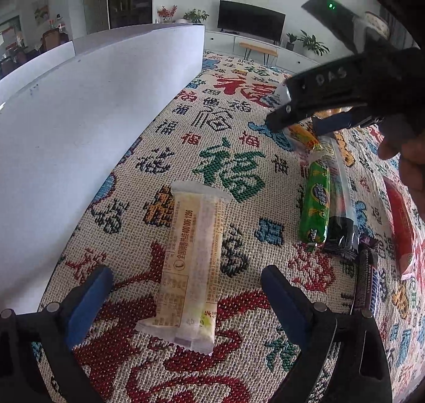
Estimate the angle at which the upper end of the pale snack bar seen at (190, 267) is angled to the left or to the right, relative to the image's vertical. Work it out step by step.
Ends: upper (201, 182); lower (178, 351)
Result: 8 deg right
